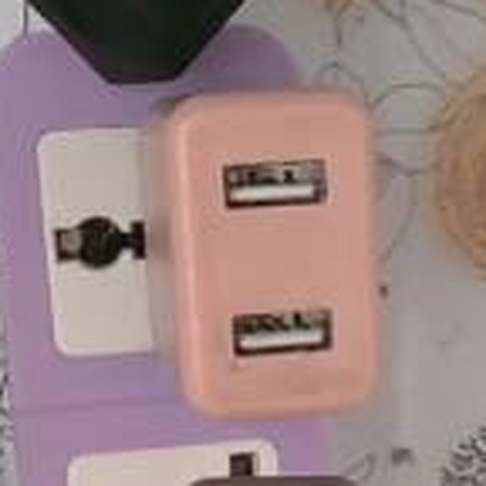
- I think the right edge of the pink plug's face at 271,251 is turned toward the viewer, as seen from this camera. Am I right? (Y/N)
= N
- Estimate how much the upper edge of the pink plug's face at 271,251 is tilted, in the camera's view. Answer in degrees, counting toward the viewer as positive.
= 4
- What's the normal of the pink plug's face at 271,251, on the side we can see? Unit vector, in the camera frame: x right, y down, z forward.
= (0.15, 0.06, -0.99)
